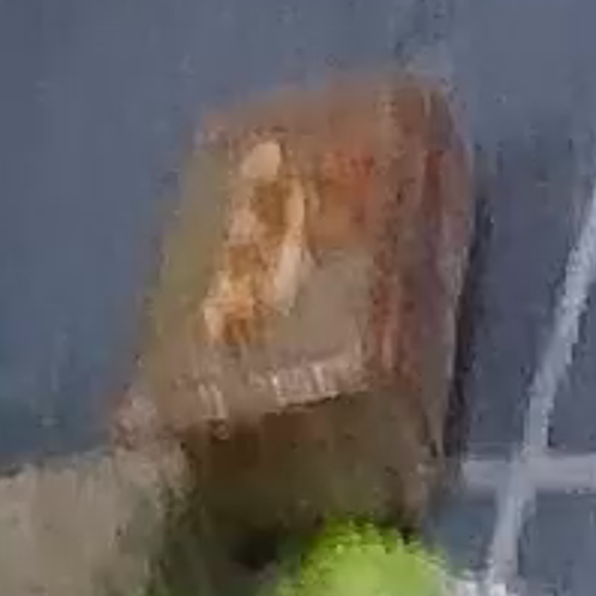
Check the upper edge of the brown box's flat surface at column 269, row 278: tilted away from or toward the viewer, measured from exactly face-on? Away.
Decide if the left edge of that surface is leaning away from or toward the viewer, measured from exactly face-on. Away.
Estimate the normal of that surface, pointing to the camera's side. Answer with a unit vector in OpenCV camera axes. (-0.38, -0.66, -0.65)
